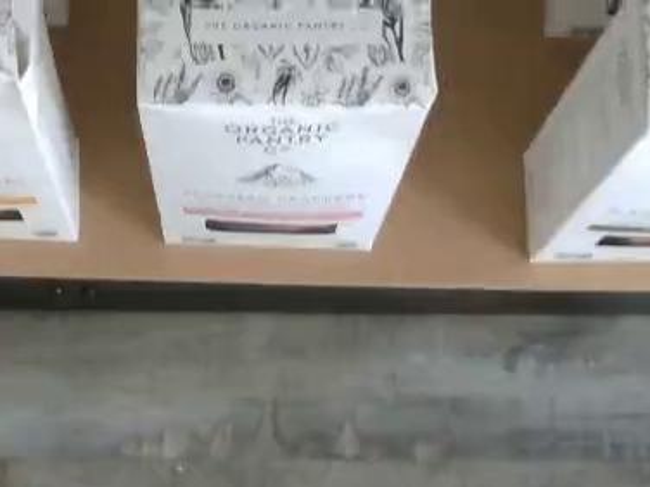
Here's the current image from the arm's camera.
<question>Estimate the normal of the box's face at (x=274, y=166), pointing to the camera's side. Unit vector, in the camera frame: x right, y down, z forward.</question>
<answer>x=0.01, y=0.95, z=-0.32</answer>
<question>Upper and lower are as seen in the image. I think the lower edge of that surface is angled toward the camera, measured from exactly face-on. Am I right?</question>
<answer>no</answer>
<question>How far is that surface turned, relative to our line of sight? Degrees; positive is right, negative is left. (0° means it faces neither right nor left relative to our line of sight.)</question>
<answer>-1</answer>
